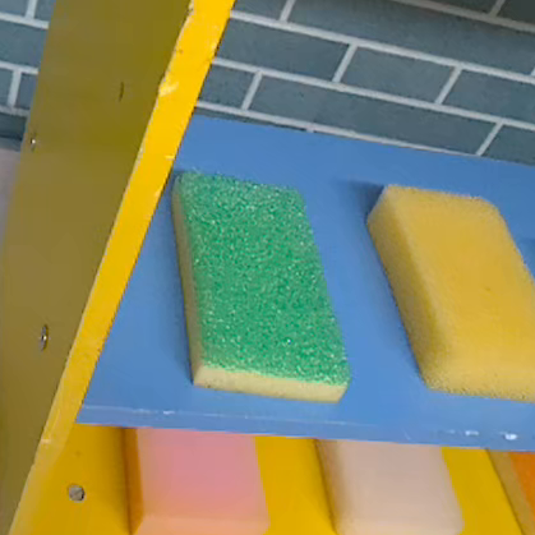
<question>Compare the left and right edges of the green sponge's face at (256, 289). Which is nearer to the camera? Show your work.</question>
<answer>Normal (right, down, forward): x=0.34, y=-0.64, z=-0.69
Result: the left edge</answer>
